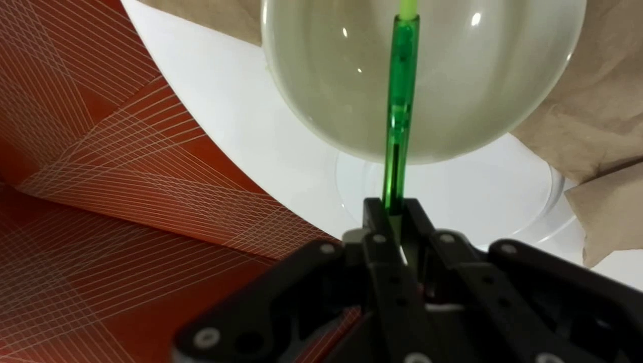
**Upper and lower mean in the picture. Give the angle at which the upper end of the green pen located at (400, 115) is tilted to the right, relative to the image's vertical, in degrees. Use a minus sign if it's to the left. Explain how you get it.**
Ends: upper (411, 0); lower (390, 218)
Result: 5

